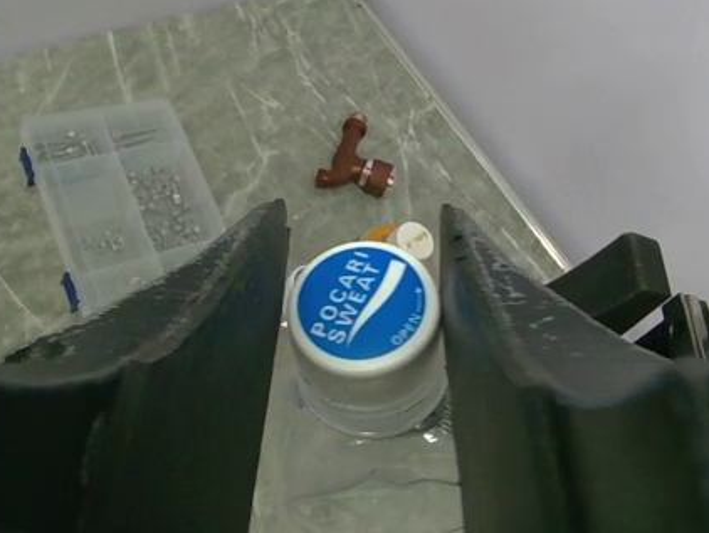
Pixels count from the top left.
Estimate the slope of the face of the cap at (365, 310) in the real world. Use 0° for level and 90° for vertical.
32 degrees
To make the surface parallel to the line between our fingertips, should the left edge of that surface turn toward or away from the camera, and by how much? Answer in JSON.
{"turn": "toward", "degrees": 6}
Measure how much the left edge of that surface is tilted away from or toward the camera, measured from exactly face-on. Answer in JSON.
{"direction": "away", "degrees": 8}
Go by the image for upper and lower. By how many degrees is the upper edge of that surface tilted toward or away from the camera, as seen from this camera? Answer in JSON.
{"direction": "away", "degrees": 25}
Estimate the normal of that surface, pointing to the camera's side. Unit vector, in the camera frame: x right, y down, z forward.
(-0.13, -0.48, -0.87)
